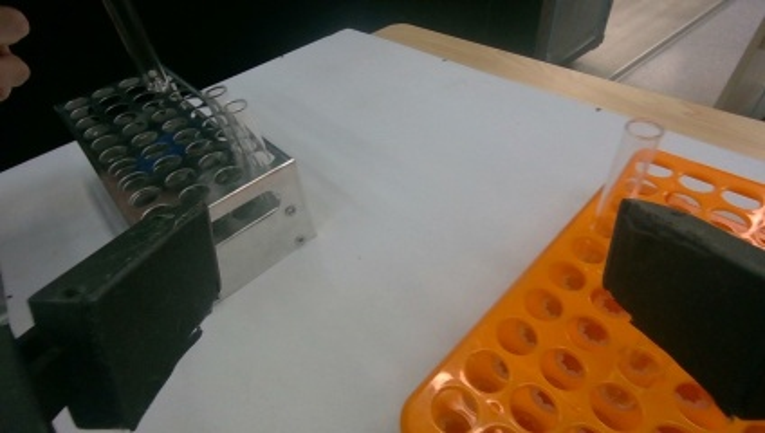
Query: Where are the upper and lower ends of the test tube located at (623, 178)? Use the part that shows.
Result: (653, 121) and (595, 231)
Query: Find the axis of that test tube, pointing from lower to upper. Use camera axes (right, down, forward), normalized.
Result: x=-0.19, y=-0.52, z=-0.83
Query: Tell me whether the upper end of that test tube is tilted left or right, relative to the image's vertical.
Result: right
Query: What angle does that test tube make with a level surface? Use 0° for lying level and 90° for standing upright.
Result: 76 degrees
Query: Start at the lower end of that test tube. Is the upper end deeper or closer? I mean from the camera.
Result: closer
